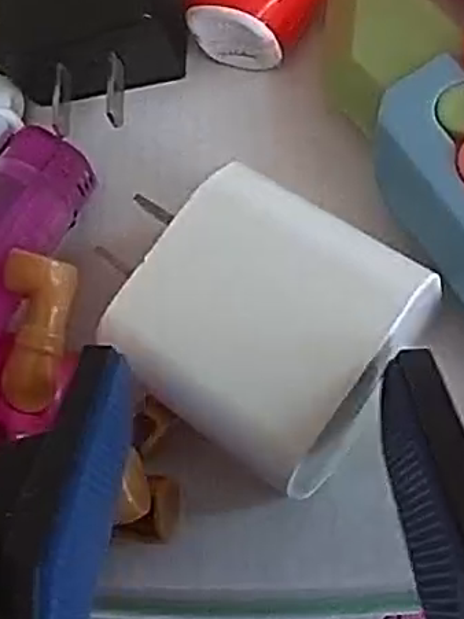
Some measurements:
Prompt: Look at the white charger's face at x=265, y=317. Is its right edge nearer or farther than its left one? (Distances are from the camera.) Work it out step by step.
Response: Normal (right, down, forward): [-0.23, -0.29, -0.93]
Result: Nearer.

